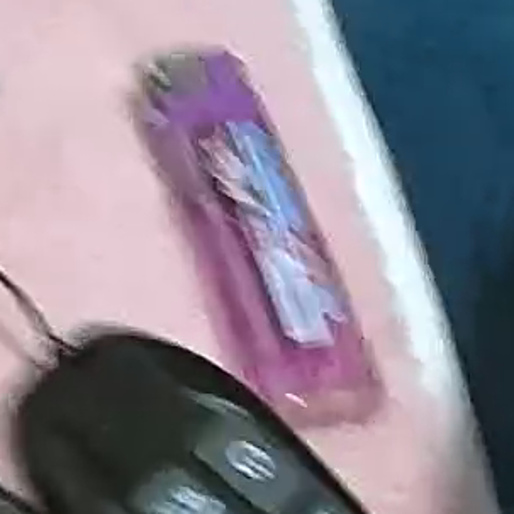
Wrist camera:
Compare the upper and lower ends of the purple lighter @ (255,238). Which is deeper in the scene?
The upper end.

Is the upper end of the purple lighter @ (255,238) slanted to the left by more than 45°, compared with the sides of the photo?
No.

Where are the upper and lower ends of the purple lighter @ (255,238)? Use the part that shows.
(174,47) and (326,432)

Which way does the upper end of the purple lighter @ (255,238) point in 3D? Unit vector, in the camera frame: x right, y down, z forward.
[-0.31, -0.81, 0.49]

